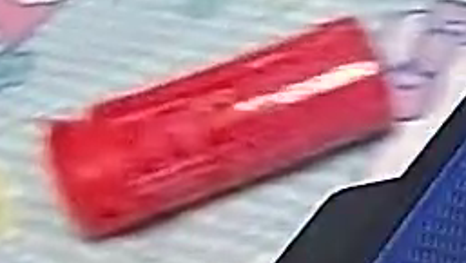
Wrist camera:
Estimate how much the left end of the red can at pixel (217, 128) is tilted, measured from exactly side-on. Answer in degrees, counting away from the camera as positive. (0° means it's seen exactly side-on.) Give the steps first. Ends: left (55, 188); right (382, 66)
Axis, right to left (right, down, forward): x=-0.93, y=0.36, z=0.04
Result: 3
